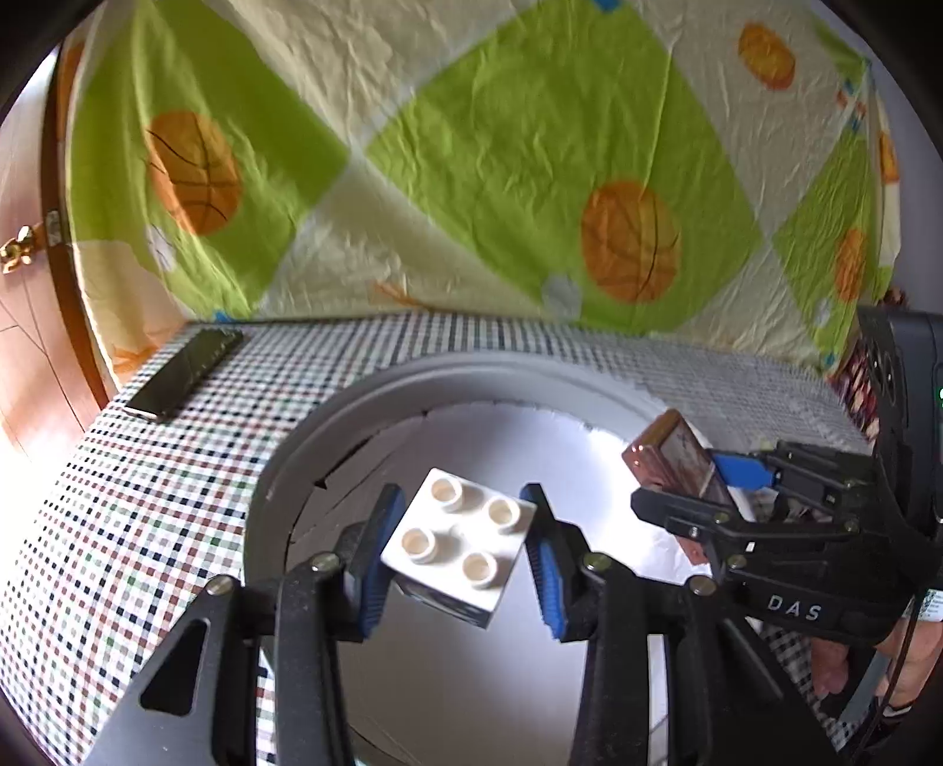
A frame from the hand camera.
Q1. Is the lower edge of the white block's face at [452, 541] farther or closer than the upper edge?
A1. Closer

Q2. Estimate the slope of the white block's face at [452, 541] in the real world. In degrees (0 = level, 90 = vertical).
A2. 14 deg

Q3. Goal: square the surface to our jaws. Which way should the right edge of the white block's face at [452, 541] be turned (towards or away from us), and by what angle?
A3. 0 deg

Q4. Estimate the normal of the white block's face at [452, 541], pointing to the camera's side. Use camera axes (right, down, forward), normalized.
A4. [0.04, -0.66, -0.75]

